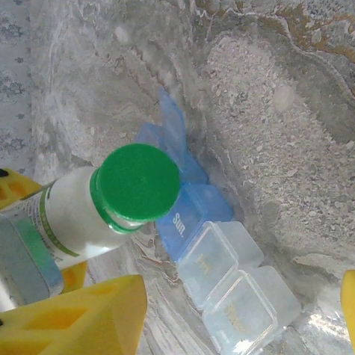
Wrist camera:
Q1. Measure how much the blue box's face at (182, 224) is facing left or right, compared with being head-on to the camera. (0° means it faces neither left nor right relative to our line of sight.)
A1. Left by 55°

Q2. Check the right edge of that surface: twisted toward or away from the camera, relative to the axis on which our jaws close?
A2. Toward the camera

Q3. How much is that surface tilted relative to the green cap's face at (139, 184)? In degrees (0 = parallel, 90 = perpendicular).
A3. 62°

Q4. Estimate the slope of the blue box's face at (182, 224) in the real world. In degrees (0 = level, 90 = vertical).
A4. 6°

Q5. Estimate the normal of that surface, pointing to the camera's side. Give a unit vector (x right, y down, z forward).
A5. (-0.83, -0.06, -0.56)

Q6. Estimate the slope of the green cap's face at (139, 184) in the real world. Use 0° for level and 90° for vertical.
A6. 65°

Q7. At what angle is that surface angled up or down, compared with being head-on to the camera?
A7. Up by 8°

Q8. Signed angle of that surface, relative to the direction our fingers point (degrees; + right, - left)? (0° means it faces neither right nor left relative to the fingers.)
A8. 22

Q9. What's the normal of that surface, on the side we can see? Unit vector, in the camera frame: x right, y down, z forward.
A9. (0.11, -0.15, -0.98)

